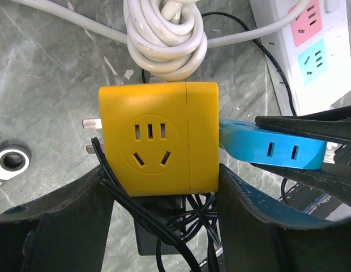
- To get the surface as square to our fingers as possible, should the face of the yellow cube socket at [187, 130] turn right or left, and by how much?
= Turn it left by 1°
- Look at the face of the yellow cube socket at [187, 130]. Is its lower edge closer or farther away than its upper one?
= Farther away
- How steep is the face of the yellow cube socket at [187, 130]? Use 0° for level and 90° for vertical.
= 25°
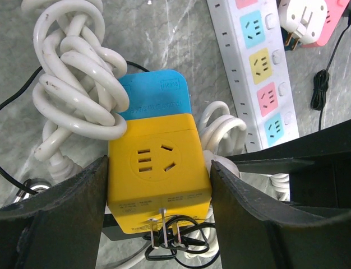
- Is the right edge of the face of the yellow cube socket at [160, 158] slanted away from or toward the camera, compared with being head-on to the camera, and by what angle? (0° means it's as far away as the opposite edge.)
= Toward the camera by 4°
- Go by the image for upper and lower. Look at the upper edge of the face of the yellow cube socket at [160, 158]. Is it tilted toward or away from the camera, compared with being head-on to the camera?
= Away from the camera
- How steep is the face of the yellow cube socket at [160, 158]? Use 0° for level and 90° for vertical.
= 54°
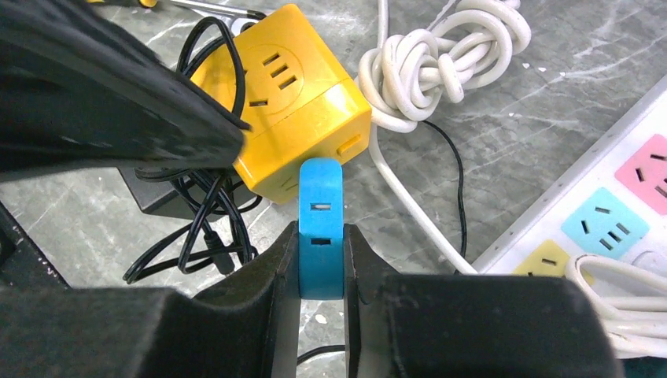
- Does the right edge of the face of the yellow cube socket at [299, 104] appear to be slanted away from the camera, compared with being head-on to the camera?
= No
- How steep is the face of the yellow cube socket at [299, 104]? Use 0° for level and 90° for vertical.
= 8°
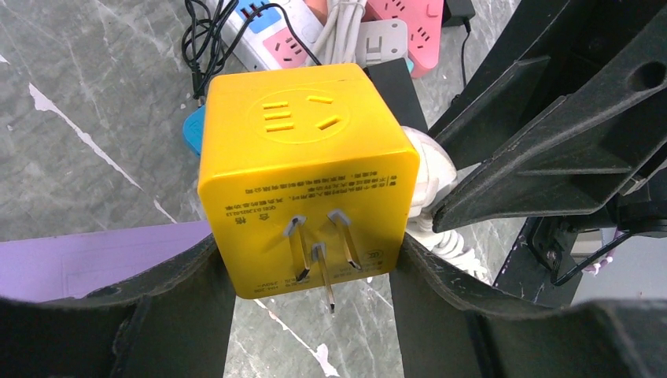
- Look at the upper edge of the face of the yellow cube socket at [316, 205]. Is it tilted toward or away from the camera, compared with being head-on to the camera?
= Toward the camera
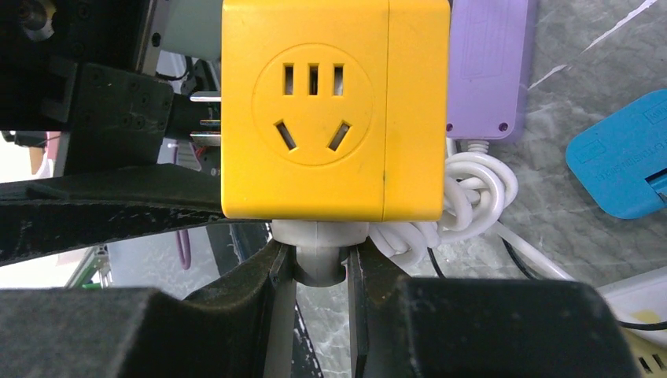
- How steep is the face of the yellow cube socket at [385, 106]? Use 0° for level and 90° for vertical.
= 37°
